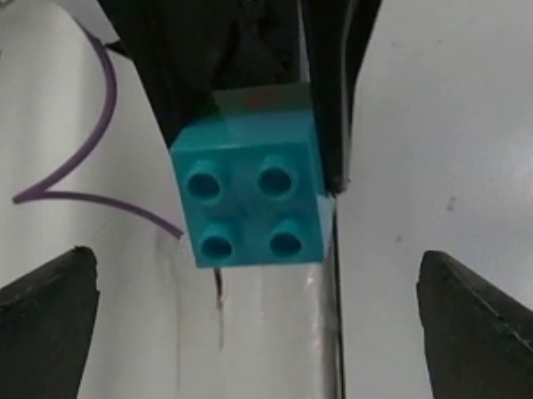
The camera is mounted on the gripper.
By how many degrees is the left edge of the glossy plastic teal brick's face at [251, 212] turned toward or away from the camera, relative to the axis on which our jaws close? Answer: Away by 6°.
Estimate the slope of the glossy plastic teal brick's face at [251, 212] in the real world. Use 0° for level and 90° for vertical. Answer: 56°.
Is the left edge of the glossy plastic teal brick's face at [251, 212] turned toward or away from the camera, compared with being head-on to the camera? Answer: Away.
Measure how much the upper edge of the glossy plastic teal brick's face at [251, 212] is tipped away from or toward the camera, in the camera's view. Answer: Toward by 29°.
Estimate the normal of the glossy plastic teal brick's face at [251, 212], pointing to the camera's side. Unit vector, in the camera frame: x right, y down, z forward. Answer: (-0.13, 0.47, -0.88)
